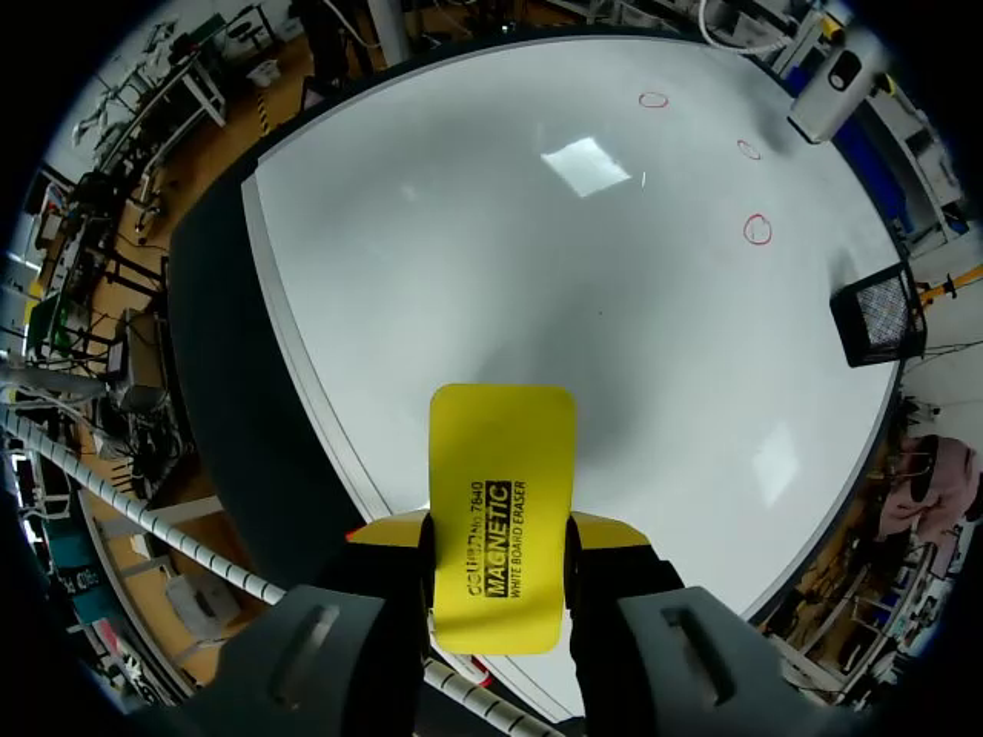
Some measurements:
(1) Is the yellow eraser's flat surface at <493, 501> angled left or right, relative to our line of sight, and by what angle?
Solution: Right by 1 degree.
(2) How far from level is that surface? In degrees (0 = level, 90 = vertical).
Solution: 5 degrees.
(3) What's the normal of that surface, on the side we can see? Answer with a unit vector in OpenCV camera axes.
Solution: [0.01, -0.21, -0.98]
